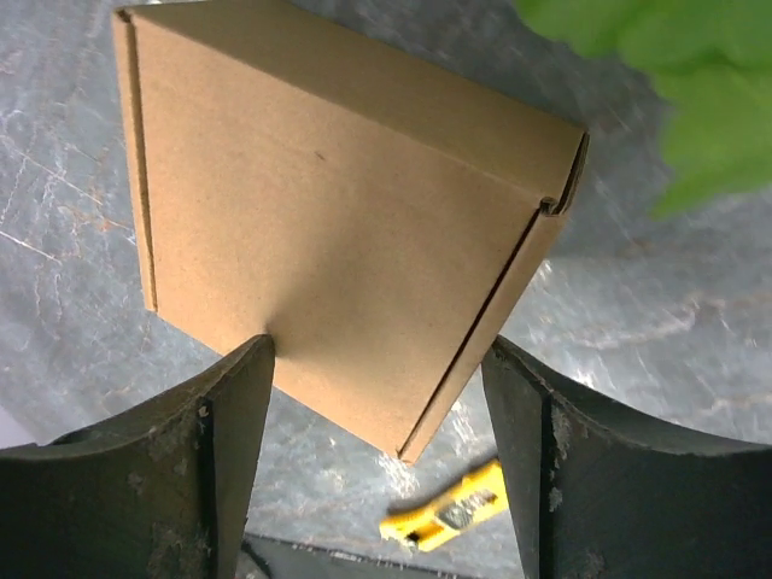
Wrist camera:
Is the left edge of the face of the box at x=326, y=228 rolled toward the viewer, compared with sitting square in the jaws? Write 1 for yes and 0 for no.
0
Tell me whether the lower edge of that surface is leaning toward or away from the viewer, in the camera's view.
away from the viewer
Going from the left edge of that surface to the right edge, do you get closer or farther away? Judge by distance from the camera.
closer
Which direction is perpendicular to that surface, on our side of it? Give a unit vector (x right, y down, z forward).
(-0.44, 0.51, -0.74)
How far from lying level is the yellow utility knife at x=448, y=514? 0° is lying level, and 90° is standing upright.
1°
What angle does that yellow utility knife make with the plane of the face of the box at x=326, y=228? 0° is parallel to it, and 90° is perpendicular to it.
1°
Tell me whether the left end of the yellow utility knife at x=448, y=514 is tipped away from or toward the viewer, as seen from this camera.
away from the viewer
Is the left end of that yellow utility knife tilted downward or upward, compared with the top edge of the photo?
downward
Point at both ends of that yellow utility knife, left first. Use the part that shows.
x=386, y=547 and x=509, y=481
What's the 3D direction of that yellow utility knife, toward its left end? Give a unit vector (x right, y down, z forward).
(-0.41, 0.60, 0.69)
